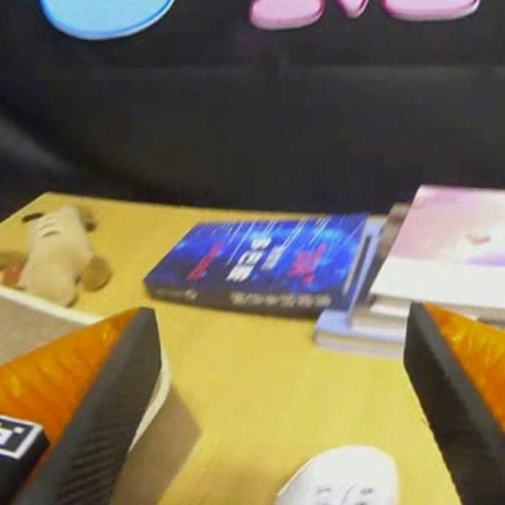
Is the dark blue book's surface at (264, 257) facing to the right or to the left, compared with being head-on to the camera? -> Left
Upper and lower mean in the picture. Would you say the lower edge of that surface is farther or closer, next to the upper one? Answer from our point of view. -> Closer
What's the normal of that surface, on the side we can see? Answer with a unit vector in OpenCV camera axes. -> [-0.26, -0.80, -0.54]
